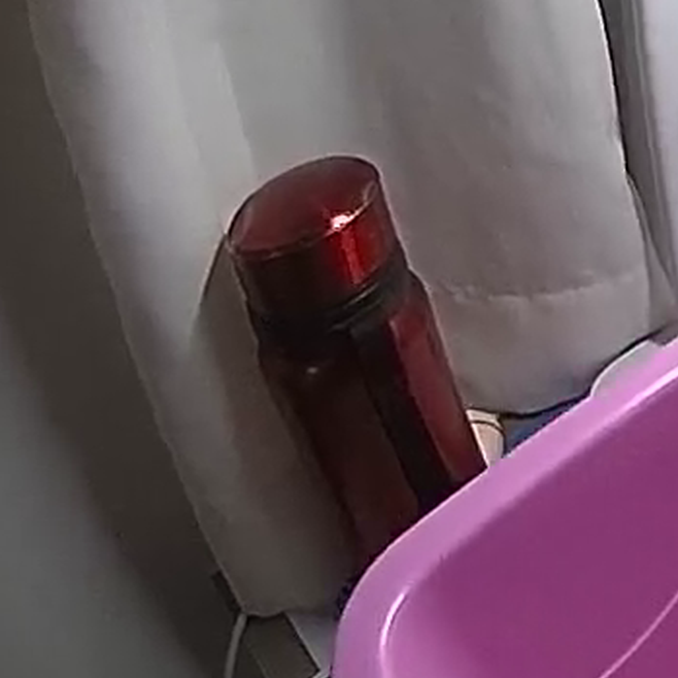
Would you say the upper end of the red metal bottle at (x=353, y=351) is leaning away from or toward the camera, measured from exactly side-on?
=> Toward
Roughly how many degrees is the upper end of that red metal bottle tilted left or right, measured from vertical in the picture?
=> Left by 23°
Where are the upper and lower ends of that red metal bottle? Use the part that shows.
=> (x=285, y=171) and (x=433, y=525)
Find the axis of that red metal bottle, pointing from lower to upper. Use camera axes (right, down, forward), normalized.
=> (-0.40, -0.85, -0.35)
